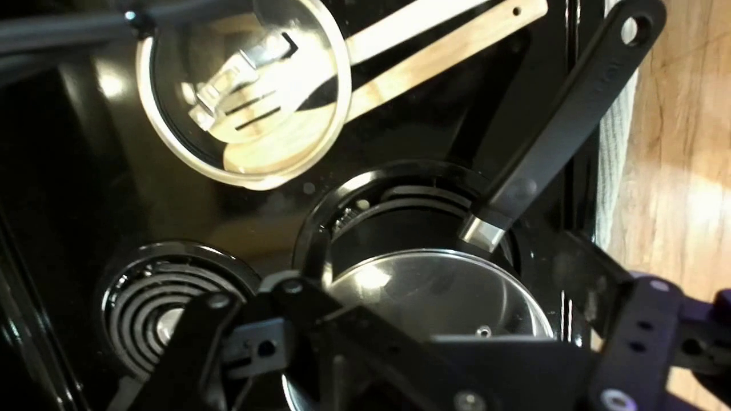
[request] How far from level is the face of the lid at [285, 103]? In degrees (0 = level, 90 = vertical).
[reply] 4°
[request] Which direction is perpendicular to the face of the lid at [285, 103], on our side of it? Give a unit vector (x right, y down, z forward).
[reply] x=-0.06, y=0.28, z=-0.96
